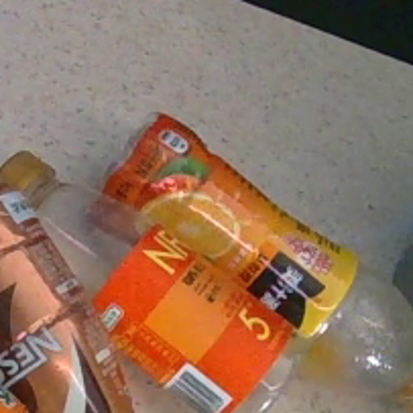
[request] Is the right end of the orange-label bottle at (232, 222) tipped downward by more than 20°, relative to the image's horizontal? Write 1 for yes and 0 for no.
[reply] 1
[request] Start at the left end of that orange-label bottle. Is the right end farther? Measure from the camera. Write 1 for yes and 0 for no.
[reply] 1
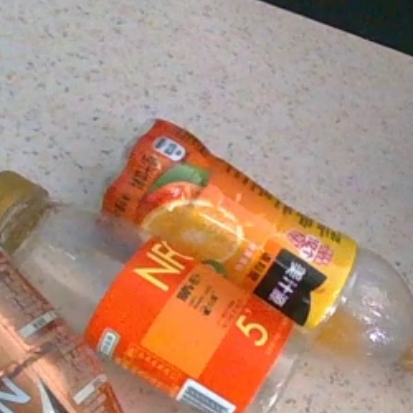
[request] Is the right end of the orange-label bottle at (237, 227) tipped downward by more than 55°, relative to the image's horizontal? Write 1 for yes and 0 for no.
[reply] 0
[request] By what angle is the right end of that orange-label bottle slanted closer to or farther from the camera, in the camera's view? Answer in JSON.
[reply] {"direction": "farther", "degrees": 6}
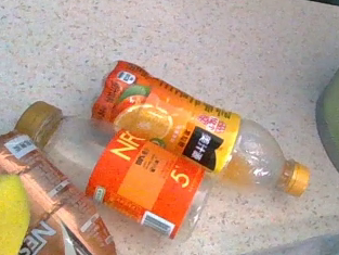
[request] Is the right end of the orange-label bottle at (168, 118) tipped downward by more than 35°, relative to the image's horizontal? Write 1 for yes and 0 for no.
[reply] 0
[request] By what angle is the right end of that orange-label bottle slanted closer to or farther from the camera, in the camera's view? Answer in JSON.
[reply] {"direction": "farther", "degrees": 4}
